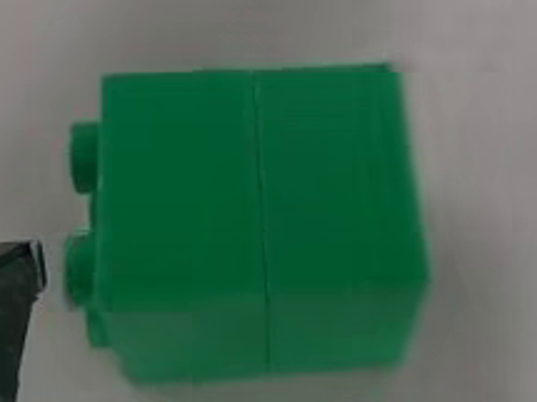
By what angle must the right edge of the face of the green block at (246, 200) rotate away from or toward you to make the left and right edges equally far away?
0°
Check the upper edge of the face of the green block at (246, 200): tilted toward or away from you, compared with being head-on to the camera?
away from me
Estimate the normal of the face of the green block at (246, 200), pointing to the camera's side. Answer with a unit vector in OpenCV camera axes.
x=0.02, y=-0.39, z=-0.92
